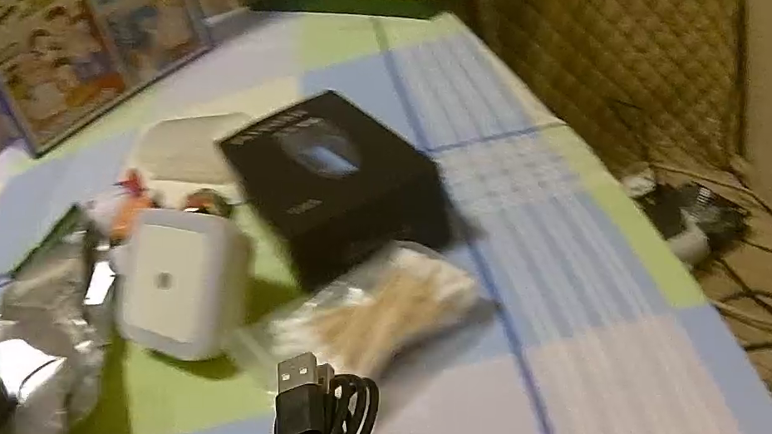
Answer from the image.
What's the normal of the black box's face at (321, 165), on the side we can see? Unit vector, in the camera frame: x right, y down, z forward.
(-0.19, -0.78, -0.59)
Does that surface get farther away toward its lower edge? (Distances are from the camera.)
no
